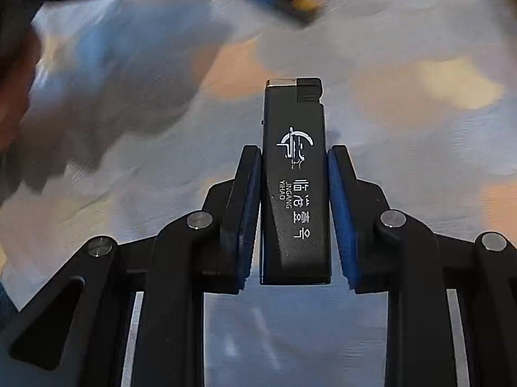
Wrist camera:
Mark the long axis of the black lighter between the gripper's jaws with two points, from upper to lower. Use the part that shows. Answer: [295, 77] and [293, 285]
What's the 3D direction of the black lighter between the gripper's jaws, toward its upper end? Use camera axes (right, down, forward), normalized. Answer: (0.06, -0.95, 0.31)
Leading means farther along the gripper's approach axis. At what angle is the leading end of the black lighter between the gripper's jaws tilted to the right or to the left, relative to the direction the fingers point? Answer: to the right by 1 degree
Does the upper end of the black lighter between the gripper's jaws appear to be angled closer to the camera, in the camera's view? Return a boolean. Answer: false
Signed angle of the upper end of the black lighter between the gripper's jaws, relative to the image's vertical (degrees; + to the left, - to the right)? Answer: -1
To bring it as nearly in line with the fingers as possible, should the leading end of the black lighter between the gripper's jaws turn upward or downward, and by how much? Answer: turn it downward by 35 degrees
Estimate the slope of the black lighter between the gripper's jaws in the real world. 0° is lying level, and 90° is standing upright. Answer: 0 degrees
